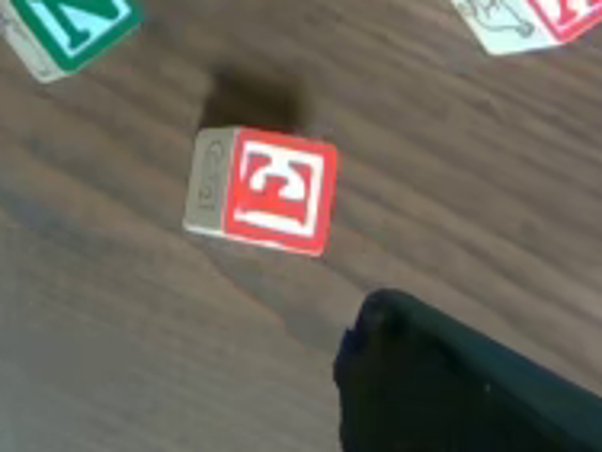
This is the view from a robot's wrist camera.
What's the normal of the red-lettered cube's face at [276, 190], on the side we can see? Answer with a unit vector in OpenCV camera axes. x=0.41, y=0.03, z=-0.91
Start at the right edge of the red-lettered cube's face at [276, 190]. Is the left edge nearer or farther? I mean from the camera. nearer
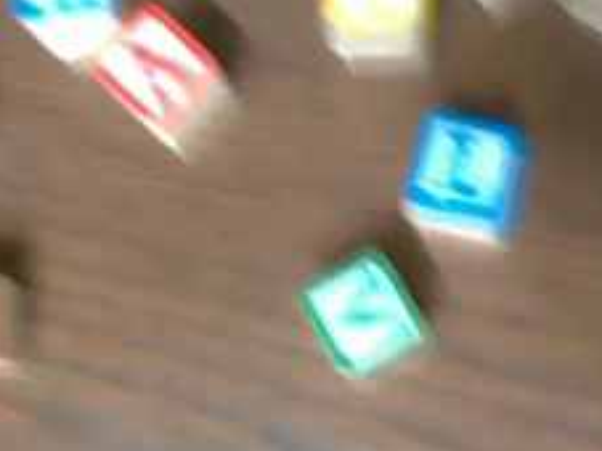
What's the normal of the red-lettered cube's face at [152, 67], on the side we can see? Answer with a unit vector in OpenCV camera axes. x=-0.12, y=-0.18, z=-0.98
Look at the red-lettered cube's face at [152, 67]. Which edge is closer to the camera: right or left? the right edge
